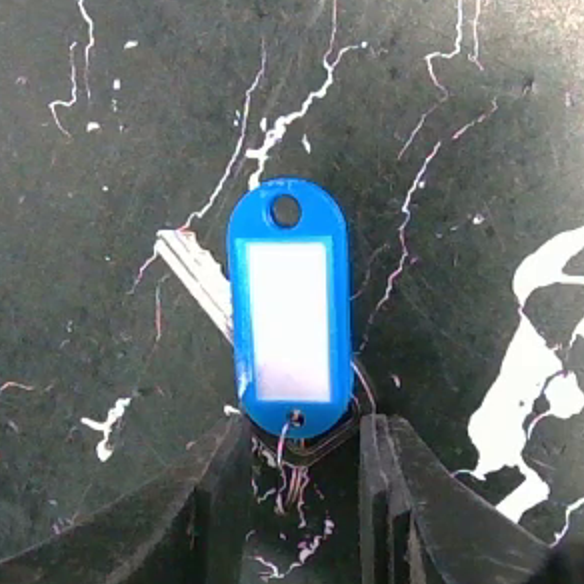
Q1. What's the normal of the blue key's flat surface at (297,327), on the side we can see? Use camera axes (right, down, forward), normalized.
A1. (-0.14, 0.28, -0.95)

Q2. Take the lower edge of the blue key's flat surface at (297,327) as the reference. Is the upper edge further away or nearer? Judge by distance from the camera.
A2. nearer

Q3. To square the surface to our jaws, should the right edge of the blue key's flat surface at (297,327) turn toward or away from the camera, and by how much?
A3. turn it 6 deg away from the camera

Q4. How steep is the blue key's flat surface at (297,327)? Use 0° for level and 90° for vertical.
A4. 8 deg

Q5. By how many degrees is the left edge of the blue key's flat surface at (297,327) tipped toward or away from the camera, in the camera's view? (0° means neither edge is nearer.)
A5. 8 deg away

